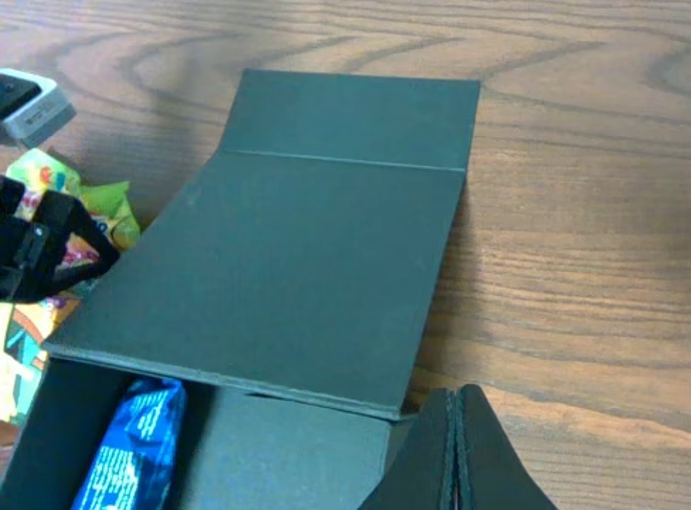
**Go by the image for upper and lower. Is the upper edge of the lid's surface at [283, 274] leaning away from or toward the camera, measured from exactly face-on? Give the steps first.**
Normal (right, down, forward): [-0.20, -0.67, -0.72]
Result: away

